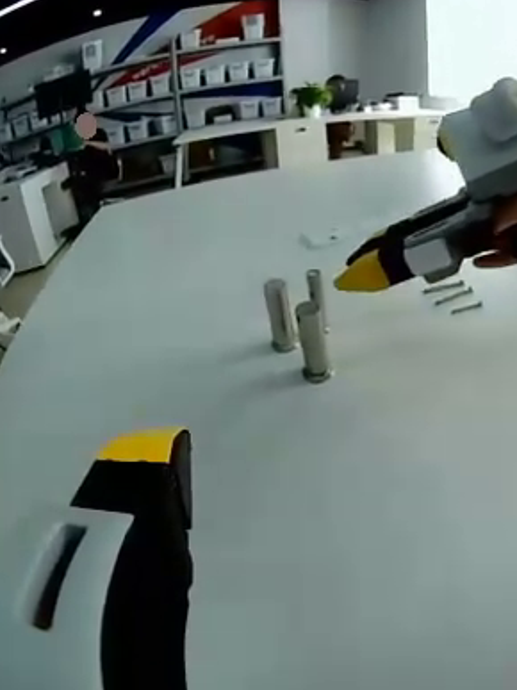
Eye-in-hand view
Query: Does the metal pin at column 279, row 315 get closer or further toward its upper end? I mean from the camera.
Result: Closer.
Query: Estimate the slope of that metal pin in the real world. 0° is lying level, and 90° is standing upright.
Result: 89°.
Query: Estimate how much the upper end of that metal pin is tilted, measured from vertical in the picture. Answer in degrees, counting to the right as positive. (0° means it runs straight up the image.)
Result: -10
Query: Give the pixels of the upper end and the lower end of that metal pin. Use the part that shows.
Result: column 273, row 279 and column 286, row 351
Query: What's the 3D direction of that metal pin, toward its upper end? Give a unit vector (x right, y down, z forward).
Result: [-0.19, -0.80, -0.58]
